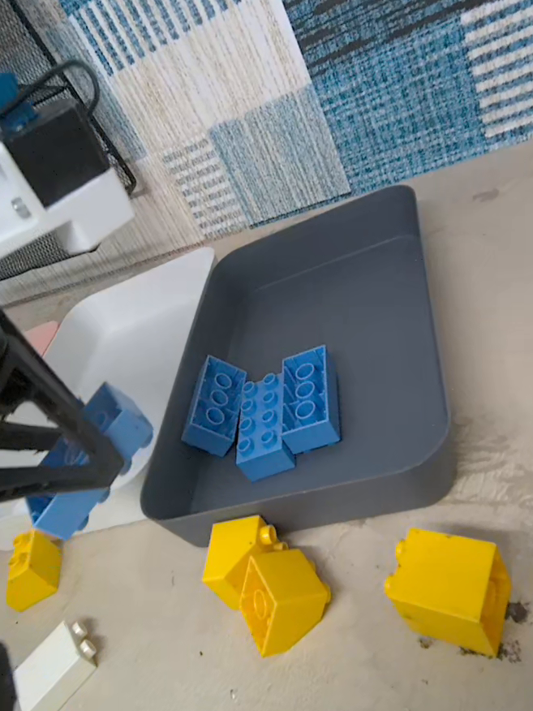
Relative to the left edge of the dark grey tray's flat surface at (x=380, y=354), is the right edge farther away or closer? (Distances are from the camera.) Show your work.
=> Normal (right, down, forward): [-0.45, -0.70, -0.55]
Result: closer
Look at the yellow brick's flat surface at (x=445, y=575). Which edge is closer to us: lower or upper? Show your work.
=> Normal (right, down, forward): [-0.46, -0.69, -0.55]
Result: lower
